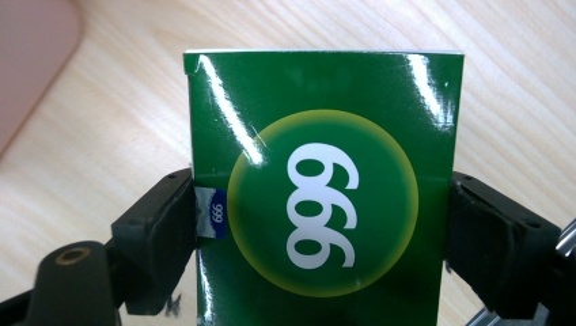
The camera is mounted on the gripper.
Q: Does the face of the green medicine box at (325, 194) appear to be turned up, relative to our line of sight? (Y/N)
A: N
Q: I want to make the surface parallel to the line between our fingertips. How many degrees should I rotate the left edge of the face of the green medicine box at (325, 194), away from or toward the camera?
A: turn it toward the camera by 3°
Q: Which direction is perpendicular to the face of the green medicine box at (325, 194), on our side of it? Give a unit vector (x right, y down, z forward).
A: (-0.05, 0.15, -0.99)
